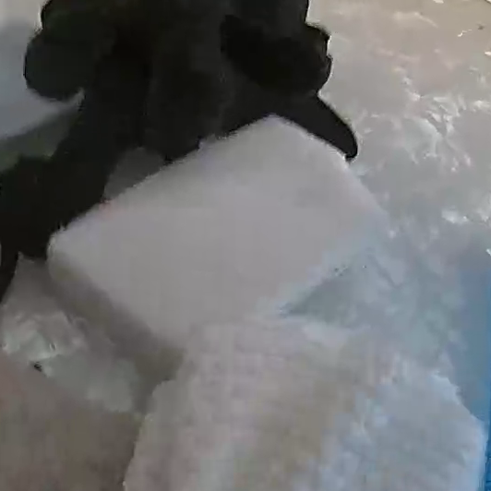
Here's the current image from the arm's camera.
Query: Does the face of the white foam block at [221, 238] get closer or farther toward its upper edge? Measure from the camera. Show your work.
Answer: Normal (right, down, forward): x=0.23, y=-0.52, z=-0.82
Result: farther
